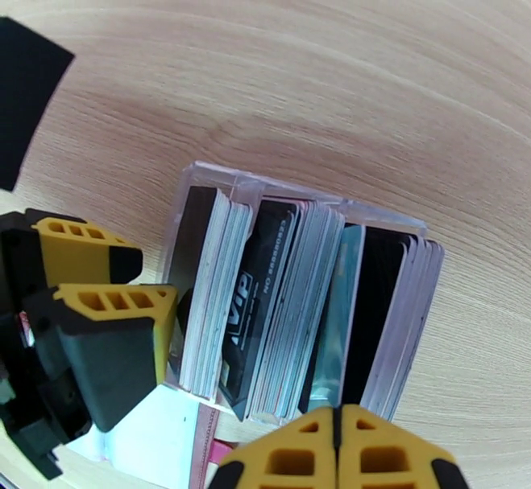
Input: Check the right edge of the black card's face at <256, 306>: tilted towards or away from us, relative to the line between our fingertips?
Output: towards
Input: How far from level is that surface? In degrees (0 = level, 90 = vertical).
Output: 54 degrees
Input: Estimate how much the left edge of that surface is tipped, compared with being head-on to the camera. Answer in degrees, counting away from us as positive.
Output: 55
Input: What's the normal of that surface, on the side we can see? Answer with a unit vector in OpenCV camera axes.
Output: [-0.80, -0.19, -0.56]
